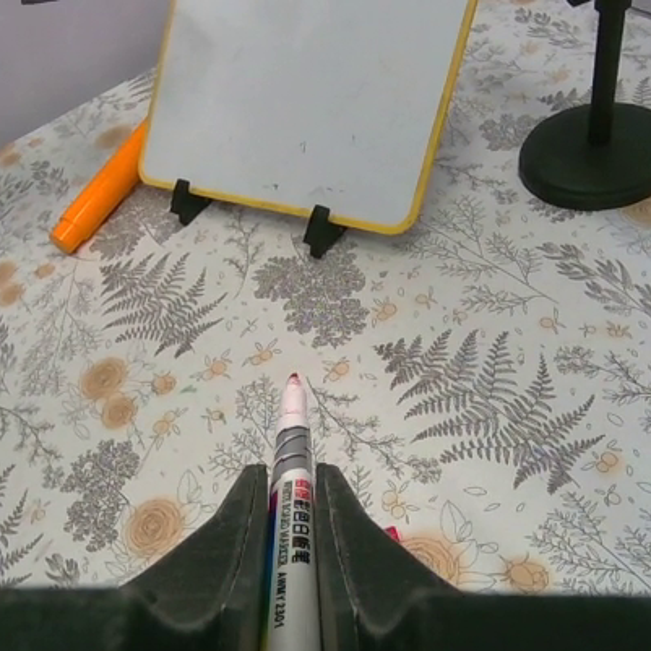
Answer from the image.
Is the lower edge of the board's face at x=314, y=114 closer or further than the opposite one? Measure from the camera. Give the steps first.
Normal (right, down, forward): [-0.51, -0.07, -0.86]
Result: closer
